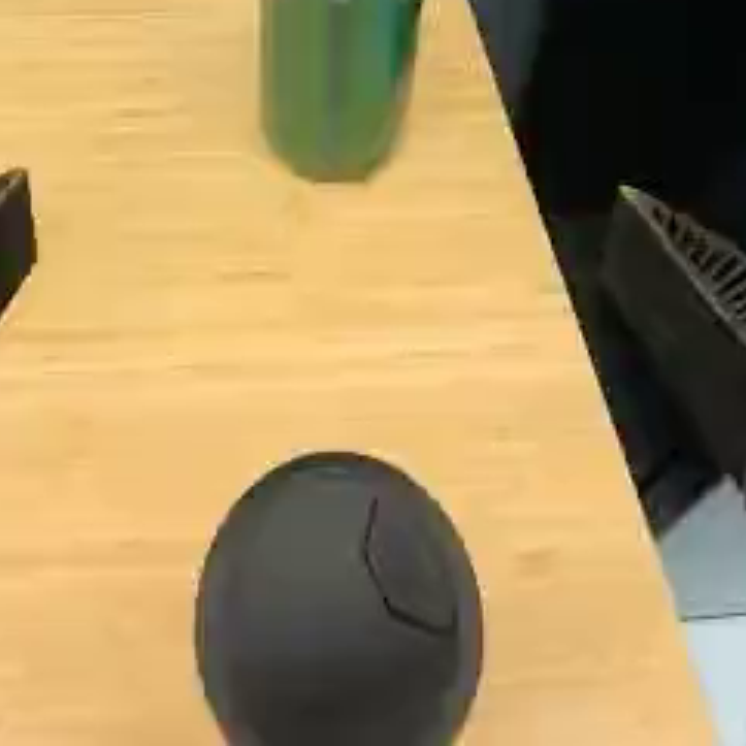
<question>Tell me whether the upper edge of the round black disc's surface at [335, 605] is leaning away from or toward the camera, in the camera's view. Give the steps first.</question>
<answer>Normal (right, down, forward): (0.08, -0.42, -0.91)
Result: Away.</answer>
